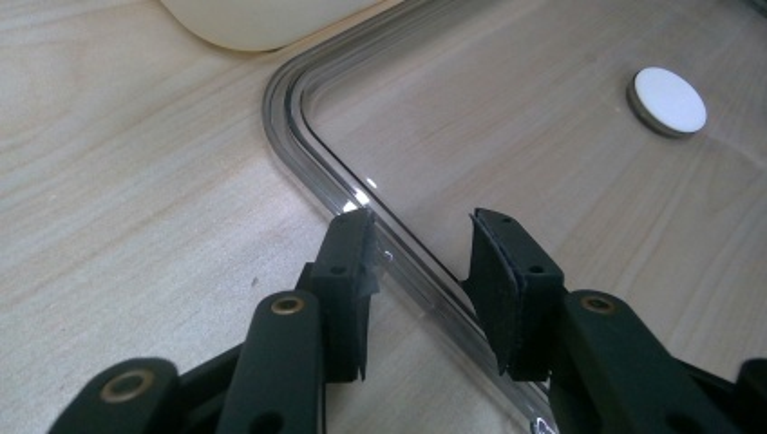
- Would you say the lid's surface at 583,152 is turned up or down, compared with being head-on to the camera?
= Up
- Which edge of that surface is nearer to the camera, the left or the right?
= Left
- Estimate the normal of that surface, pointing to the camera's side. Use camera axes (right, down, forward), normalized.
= x=0.24, y=-0.39, z=-0.89
